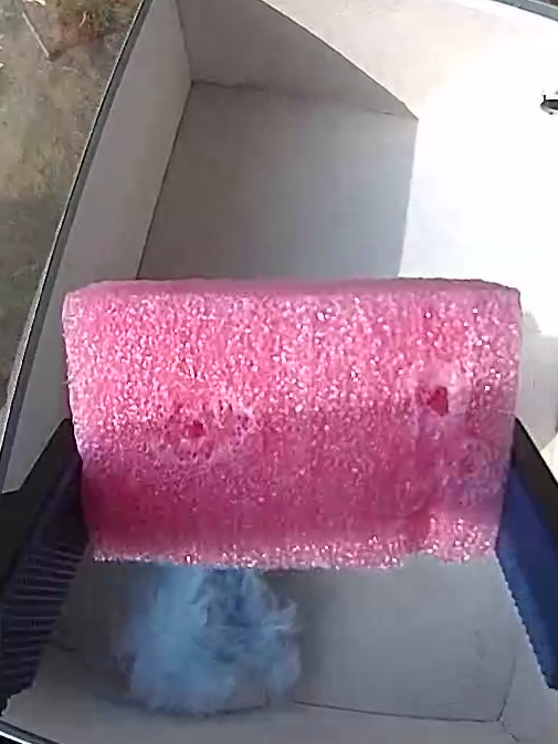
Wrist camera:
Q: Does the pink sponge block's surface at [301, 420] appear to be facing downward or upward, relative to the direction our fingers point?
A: Up
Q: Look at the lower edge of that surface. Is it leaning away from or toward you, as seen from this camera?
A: Away
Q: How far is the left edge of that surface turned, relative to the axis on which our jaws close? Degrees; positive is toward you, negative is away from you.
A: -1
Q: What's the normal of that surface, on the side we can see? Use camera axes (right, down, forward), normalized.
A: x=-0.02, y=0.23, z=-0.97
